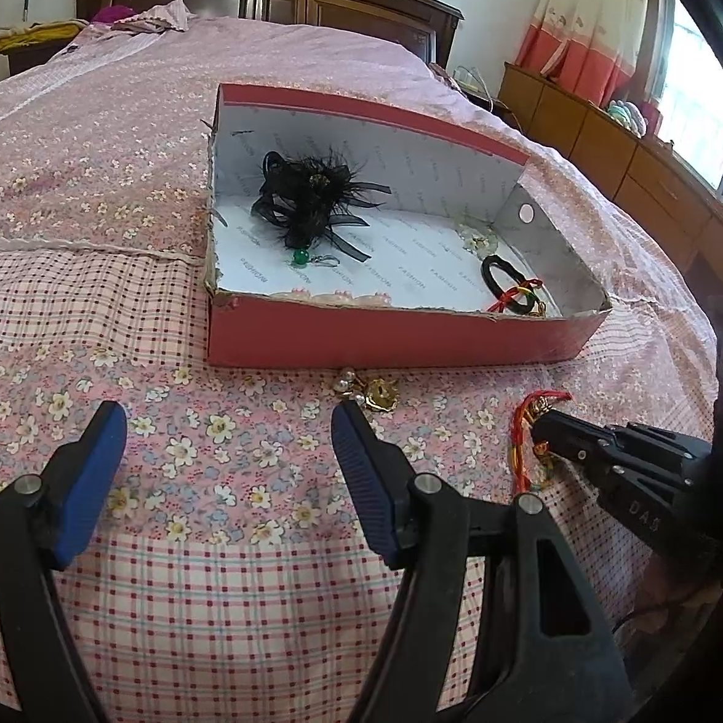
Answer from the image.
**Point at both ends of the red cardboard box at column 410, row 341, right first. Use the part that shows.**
column 607, row 343 and column 207, row 335

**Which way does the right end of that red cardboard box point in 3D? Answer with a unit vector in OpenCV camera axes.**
[0.92, 0.02, 0.39]

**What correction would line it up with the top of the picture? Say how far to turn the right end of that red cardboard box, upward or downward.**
turn it upward by 1°

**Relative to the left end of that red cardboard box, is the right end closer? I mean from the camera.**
no

